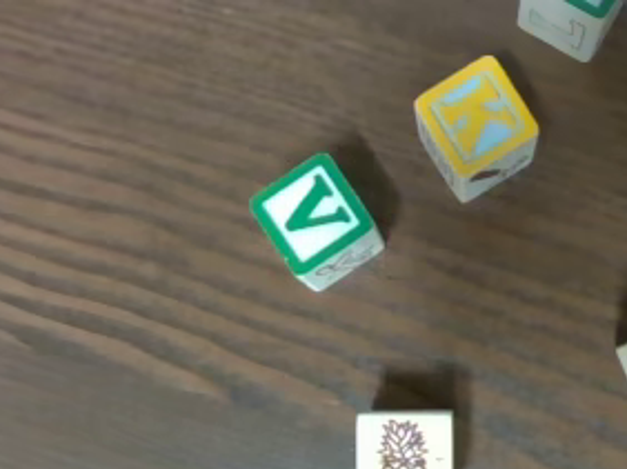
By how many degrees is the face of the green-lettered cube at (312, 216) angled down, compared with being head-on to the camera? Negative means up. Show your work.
Normal (right, down, forward): [-0.20, -0.23, -0.95]
Result: -15
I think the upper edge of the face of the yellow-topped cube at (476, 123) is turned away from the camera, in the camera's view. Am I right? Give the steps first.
Normal (right, down, forward): [-0.19, -0.21, -0.96]
Result: yep
